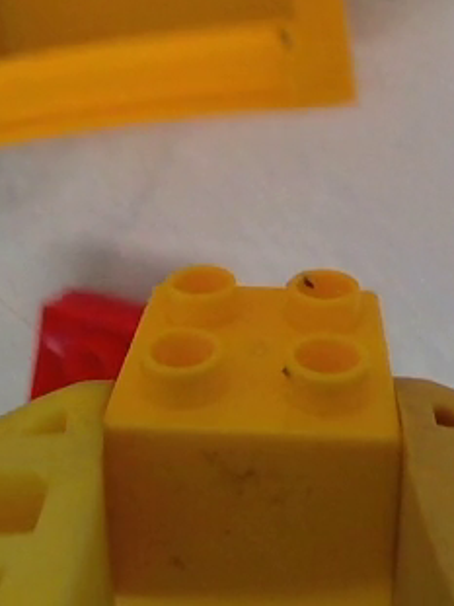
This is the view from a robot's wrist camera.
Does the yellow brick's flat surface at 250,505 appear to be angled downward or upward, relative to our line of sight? down
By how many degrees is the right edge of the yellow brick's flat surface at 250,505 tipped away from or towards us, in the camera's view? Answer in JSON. {"direction": "towards", "degrees": 4}
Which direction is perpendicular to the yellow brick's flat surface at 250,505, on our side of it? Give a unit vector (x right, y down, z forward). (-0.08, 0.43, -0.90)
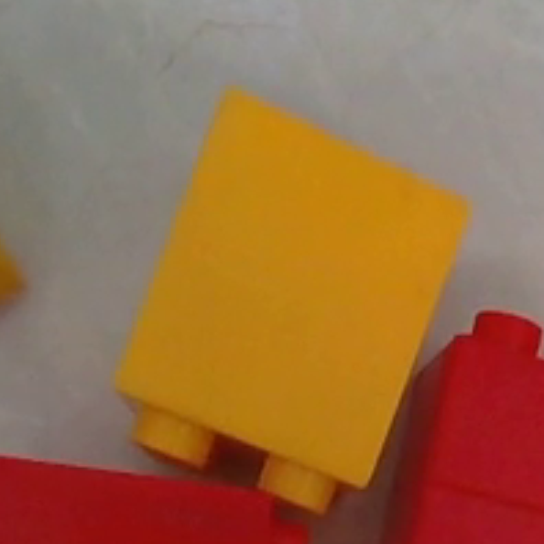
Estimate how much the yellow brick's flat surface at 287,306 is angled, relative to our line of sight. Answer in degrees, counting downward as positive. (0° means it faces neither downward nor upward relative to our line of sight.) -11
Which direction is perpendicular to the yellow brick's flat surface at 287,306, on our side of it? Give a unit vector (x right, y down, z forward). (0.04, -0.22, -0.97)
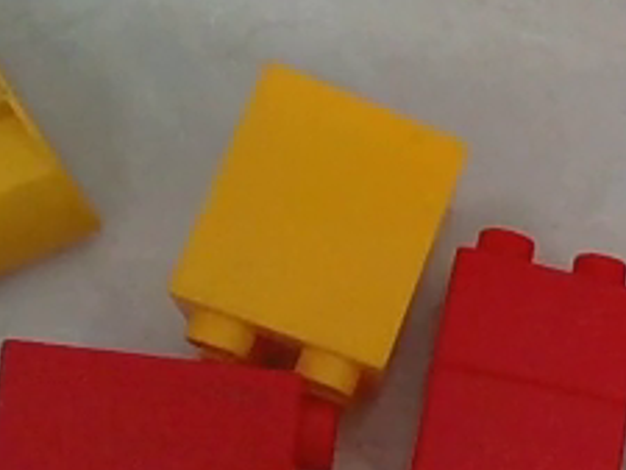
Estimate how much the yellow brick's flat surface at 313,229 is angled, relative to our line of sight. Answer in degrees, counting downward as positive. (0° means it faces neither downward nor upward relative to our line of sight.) -16
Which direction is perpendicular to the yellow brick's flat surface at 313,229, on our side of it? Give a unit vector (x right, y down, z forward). (-0.02, -0.27, -0.96)
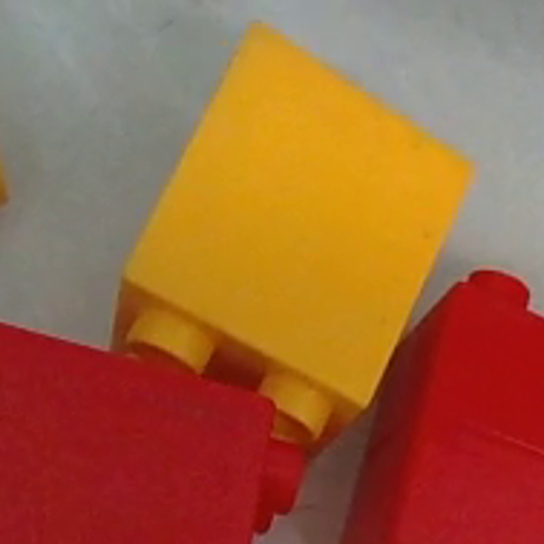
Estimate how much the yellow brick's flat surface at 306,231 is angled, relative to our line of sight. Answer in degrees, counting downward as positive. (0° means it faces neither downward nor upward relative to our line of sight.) -22
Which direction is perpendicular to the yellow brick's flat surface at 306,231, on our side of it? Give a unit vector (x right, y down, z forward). (0.18, -0.34, -0.92)
